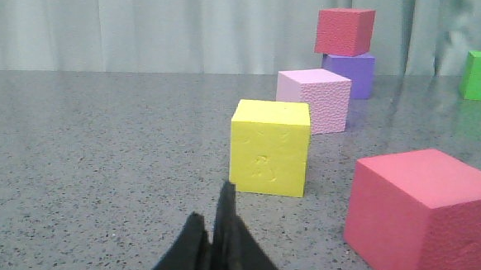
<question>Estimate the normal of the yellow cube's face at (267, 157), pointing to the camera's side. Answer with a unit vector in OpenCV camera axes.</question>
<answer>(-0.12, 0.33, -0.94)</answer>
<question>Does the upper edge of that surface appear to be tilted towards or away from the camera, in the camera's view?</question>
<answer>towards the camera</answer>
